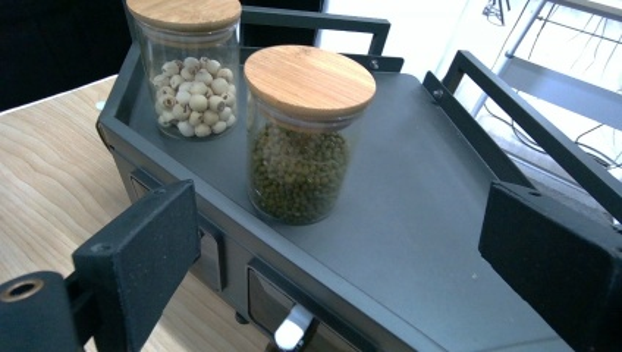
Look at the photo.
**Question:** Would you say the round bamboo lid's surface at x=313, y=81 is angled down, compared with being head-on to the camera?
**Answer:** no

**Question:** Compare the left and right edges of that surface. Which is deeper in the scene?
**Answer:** right

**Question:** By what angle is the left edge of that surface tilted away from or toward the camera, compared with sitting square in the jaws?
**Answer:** toward by 8°

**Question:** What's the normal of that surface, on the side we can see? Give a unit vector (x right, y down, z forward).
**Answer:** [0.15, -0.71, -0.69]

